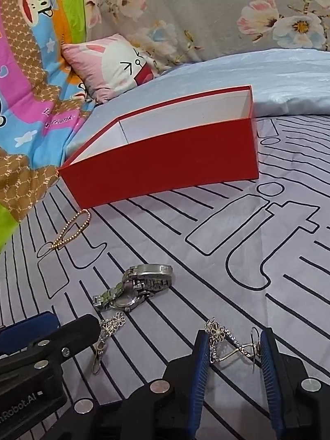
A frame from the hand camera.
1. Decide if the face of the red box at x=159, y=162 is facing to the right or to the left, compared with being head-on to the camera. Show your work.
Normal (right, down, forward): [-0.22, 0.68, -0.70]
Result: to the left
